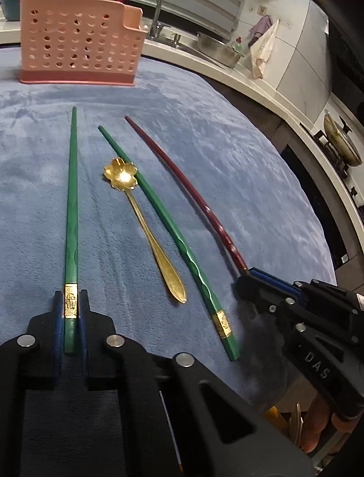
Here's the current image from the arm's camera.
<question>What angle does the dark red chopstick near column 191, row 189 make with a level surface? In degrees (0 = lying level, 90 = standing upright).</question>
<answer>1°</answer>
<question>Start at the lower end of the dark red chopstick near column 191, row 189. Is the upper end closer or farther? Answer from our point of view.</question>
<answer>Farther</answer>
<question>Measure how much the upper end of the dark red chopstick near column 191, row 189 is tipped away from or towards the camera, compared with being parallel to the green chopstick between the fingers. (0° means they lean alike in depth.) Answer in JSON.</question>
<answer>{"direction": "towards", "degrees": 16}</answer>
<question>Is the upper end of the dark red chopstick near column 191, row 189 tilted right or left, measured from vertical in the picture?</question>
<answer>Left</answer>
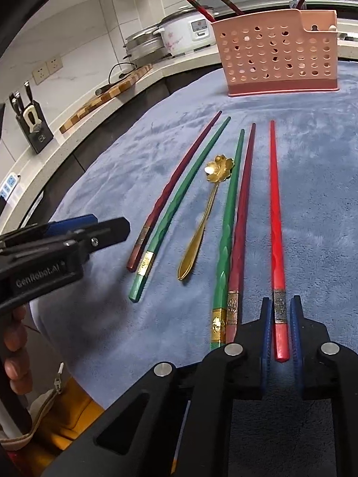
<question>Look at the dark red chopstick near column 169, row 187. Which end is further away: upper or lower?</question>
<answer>Upper</answer>
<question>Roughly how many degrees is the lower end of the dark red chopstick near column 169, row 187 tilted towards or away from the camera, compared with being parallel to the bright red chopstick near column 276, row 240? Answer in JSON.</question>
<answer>{"direction": "away", "degrees": 9}</answer>
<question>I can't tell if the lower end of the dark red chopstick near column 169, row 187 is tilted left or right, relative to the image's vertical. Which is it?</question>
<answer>Left</answer>
